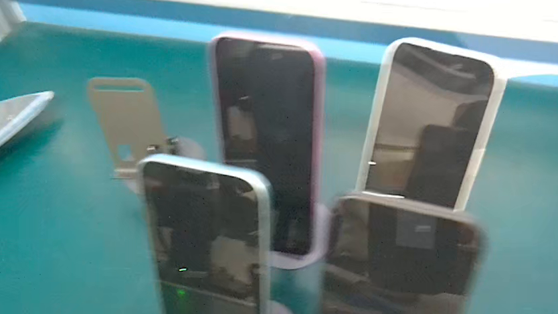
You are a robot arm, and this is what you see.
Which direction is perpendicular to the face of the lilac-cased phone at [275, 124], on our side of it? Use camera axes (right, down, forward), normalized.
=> (-0.25, 0.41, -0.88)
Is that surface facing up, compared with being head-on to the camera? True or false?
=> False.
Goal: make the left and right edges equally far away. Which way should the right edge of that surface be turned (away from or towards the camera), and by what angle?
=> Turn it 16 degrees away from the camera.
